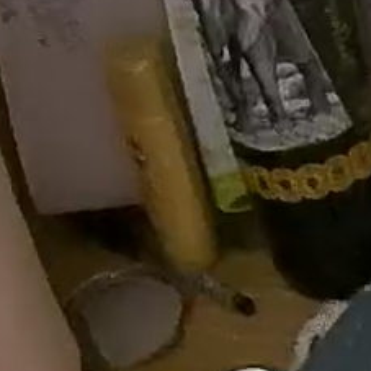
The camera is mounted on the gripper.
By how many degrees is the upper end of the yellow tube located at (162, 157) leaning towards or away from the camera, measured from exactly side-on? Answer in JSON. {"direction": "towards", "degrees": 25}
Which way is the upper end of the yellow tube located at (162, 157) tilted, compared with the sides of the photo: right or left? left
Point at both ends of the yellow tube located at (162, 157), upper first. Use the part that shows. (133, 36) and (198, 277)
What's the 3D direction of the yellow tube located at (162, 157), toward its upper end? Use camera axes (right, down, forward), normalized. x=-0.23, y=-0.87, z=-0.44
